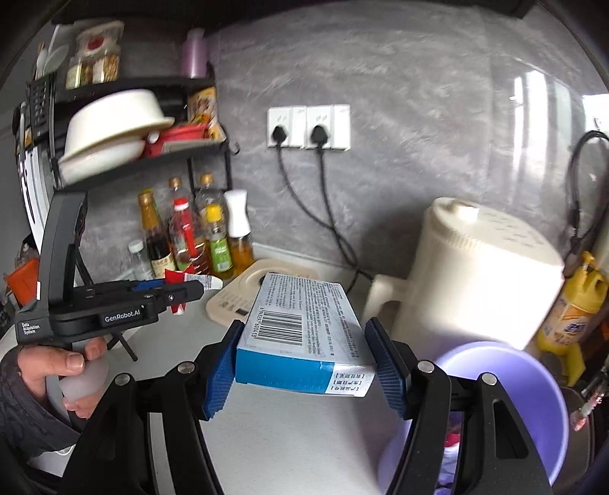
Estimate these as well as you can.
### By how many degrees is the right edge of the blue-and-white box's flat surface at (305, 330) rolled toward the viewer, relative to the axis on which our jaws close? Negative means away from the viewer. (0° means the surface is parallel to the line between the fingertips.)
-9

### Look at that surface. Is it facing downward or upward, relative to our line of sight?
Up.

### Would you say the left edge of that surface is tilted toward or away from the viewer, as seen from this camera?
Toward.

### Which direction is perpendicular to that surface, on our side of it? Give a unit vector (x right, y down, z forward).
x=0.16, y=-0.96, z=-0.22

